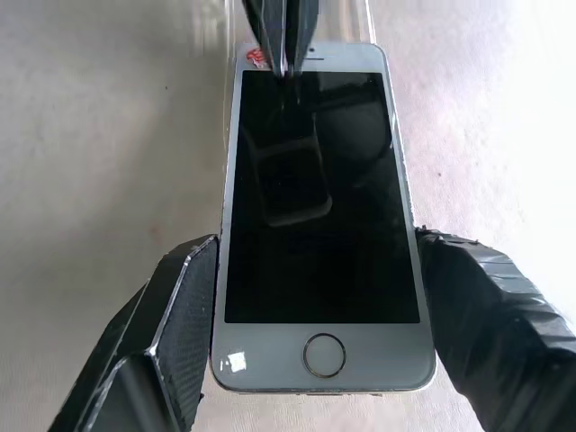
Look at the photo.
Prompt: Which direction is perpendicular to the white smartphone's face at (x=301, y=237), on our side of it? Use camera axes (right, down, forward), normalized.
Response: [0.03, -0.40, -0.91]

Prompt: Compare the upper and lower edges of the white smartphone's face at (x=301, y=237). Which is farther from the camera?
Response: upper

